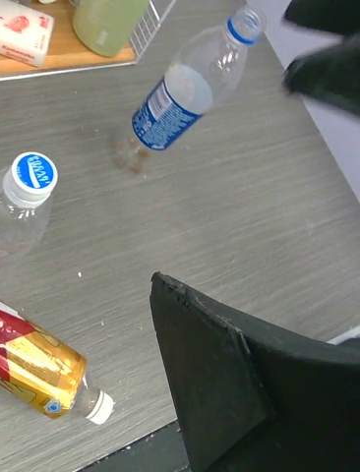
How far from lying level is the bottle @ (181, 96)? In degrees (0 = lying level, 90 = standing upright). 85°
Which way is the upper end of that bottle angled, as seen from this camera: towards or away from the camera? towards
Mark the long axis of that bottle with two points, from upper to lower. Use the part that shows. (258, 11) and (118, 164)
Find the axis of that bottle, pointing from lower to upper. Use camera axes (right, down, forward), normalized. x=0.59, y=-0.36, z=-0.73
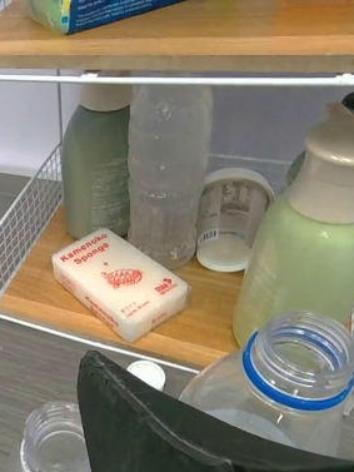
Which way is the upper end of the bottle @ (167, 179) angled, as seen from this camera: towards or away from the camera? towards
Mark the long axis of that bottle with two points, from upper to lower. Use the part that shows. (172, 82) and (161, 268)
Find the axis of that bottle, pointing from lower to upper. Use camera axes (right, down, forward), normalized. x=0.05, y=-0.79, z=-0.62
